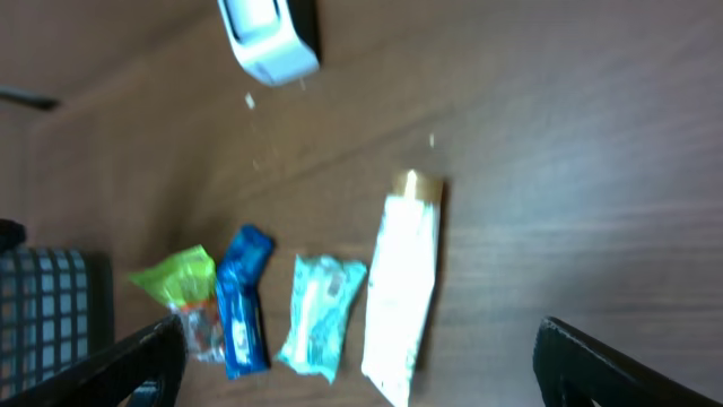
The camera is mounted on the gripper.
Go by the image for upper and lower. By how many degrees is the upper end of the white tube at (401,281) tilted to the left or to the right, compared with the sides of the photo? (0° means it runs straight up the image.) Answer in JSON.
{"direction": "right", "degrees": 8}
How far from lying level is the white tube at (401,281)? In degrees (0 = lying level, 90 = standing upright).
2°.
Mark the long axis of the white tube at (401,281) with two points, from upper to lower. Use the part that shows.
(417,171) and (383,403)
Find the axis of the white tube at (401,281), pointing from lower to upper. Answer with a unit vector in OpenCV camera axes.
x=0.13, y=-0.99, z=-0.05
